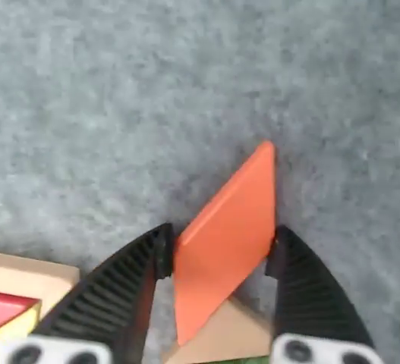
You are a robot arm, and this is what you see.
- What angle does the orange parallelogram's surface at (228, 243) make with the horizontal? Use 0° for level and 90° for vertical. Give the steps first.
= Normal (right, down, forward): x=0.10, y=0.28, z=-0.95
Up: x=0.00, y=0.21, z=-0.98
Result: 7 degrees
